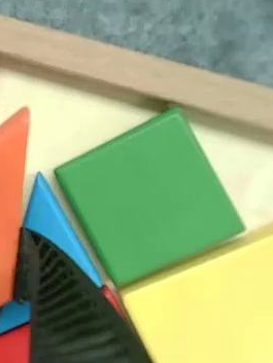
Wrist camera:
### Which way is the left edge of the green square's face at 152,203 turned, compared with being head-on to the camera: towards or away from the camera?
towards the camera

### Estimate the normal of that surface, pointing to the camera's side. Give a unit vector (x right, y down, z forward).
(0.15, 0.08, -0.99)

